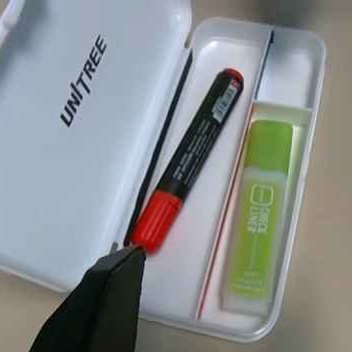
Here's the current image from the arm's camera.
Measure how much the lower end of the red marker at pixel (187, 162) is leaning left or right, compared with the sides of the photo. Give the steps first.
Ends: lower (142, 249); upper (236, 70)
Result: 28° left
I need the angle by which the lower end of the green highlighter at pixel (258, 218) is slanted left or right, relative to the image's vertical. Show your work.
Ends: lower (247, 313); upper (269, 120)
Result: 7° left
